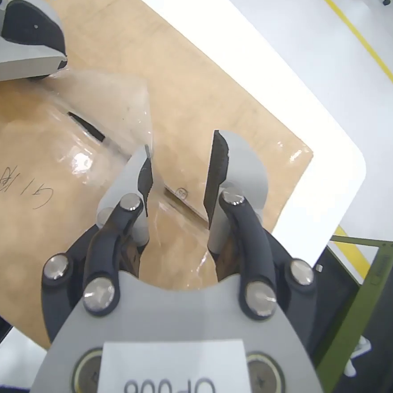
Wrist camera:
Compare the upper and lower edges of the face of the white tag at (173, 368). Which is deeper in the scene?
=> the upper edge
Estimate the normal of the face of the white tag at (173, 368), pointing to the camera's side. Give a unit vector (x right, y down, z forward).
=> x=0.02, y=-0.71, z=-0.70
